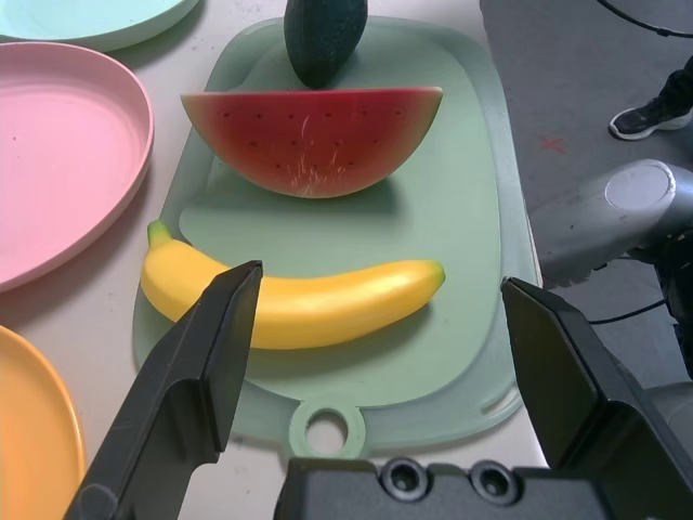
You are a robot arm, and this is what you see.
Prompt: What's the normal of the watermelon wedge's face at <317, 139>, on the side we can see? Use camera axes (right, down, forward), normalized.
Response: x=0.00, y=0.63, z=-0.77

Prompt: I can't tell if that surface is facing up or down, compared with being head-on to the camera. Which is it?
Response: down

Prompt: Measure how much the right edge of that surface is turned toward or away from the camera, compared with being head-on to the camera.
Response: 3 degrees toward the camera

